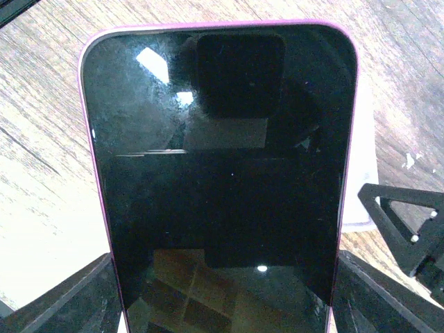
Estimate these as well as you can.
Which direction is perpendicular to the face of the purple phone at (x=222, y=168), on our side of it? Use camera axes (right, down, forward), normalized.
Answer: x=0.02, y=0.26, z=-0.97
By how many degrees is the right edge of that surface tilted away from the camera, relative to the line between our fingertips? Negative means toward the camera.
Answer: 2
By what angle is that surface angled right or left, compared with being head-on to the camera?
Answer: 1° right.
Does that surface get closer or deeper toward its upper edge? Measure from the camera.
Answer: Closer.
